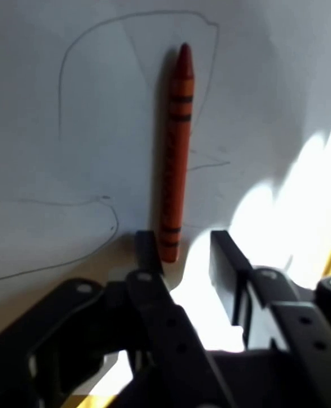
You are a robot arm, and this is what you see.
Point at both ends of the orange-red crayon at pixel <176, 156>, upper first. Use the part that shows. <185, 43> and <167, 262>
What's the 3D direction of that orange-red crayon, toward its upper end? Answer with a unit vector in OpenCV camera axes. [0.07, -0.90, -0.43]
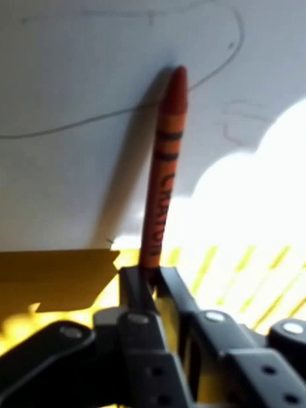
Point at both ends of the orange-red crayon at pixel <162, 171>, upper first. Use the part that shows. <179, 66> and <146, 268>
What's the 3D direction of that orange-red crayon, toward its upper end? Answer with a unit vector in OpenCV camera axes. [0.11, -0.76, -0.64]
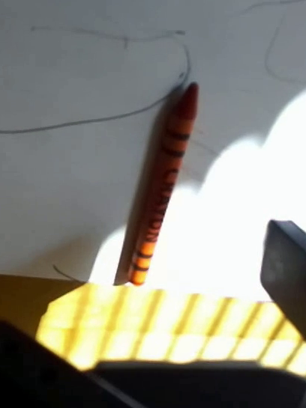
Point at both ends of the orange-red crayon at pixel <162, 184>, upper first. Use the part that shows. <191, 82> and <134, 284>
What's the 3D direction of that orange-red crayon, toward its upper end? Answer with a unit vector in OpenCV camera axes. [0.23, -0.82, -0.53]
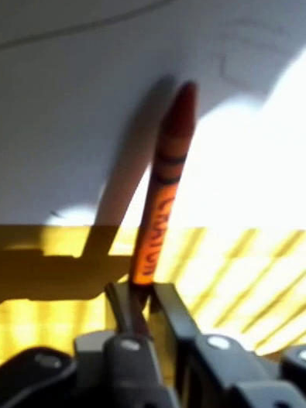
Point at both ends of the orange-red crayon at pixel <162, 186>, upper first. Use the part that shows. <188, 81> and <138, 284>
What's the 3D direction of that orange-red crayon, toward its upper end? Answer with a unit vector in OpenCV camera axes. [0.15, -0.67, -0.73]
